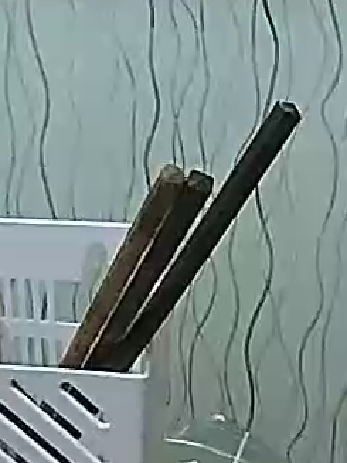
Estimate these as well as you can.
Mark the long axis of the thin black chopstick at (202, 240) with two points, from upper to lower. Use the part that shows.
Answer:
(292, 104) and (109, 377)
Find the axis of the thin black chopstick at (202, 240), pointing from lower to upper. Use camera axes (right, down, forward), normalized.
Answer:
x=0.50, y=-0.77, z=-0.40
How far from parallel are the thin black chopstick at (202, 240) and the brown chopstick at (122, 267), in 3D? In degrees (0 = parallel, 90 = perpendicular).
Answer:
21 deg.
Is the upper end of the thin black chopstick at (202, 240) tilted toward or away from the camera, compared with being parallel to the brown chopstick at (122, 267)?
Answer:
Away from the camera.
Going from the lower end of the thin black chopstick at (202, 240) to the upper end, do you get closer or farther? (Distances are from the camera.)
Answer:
Closer.
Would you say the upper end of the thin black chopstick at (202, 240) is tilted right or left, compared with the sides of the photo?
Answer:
Right.
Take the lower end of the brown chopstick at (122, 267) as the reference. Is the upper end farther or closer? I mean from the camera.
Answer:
Closer.
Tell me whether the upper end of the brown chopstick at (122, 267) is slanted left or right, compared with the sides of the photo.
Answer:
Right.
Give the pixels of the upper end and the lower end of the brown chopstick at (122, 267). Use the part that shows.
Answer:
(176, 165) and (67, 369)
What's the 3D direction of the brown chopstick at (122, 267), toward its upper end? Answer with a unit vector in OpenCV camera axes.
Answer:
x=0.36, y=-0.61, z=-0.71
